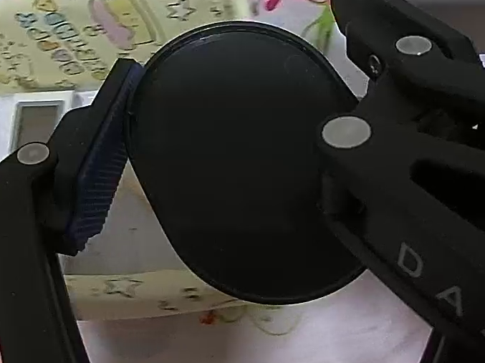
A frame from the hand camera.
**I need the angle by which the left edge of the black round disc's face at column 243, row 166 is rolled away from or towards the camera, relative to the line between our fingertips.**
0 deg

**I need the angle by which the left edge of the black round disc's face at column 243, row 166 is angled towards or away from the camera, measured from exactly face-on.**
1 deg away

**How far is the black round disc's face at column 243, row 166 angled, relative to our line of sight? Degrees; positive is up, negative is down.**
9

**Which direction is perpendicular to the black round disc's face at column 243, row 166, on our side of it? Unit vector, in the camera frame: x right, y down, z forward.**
x=-0.01, y=-0.13, z=-0.99

